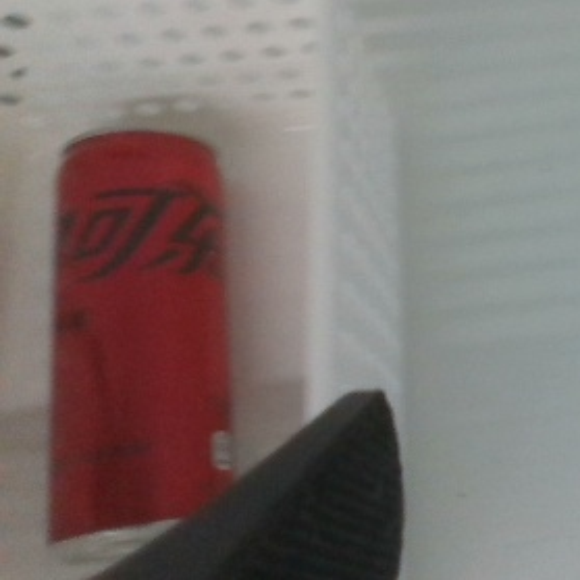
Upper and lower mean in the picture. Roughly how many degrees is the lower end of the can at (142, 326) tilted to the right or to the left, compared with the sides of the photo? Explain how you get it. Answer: Ends: lower (140, 530); upper (144, 131)
Result: 1 deg to the left.
